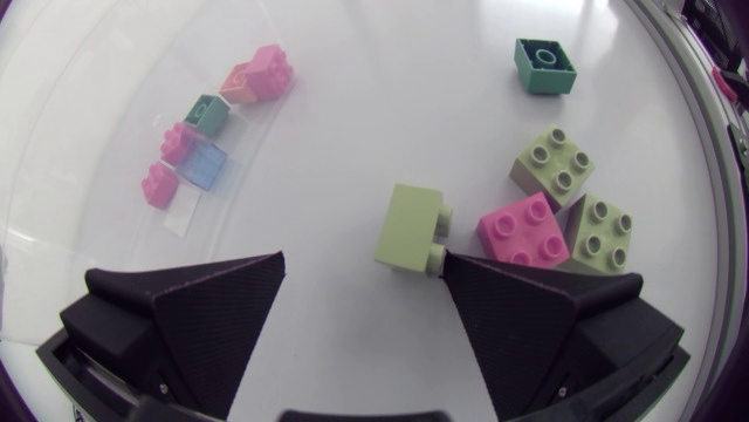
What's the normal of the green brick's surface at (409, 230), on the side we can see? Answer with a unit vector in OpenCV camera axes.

[-0.21, -0.28, -0.94]

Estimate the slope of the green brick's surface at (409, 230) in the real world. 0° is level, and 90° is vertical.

3°

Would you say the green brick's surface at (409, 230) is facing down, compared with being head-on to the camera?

No

